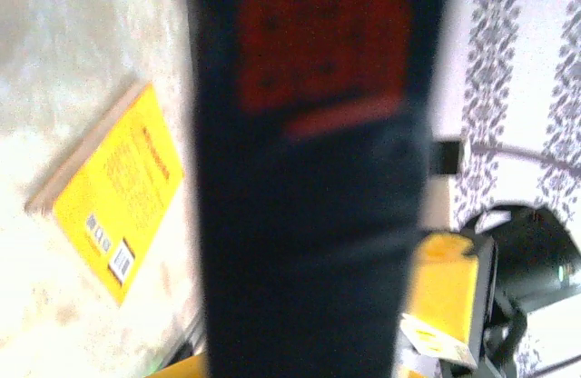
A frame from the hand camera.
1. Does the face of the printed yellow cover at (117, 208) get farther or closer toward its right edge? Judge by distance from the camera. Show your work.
Normal (right, down, forward): x=0.99, y=0.03, z=-0.14
Result: farther
